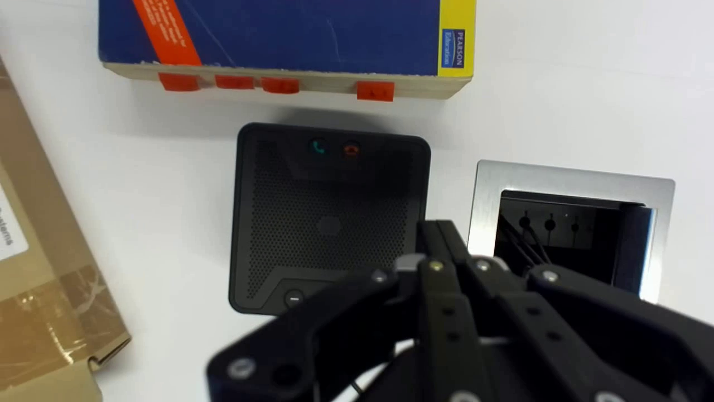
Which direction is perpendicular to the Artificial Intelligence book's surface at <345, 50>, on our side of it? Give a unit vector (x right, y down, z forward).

x=0.03, y=0.06, z=-1.00

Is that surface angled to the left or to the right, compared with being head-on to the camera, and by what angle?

0°

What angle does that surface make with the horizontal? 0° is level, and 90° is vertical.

2°

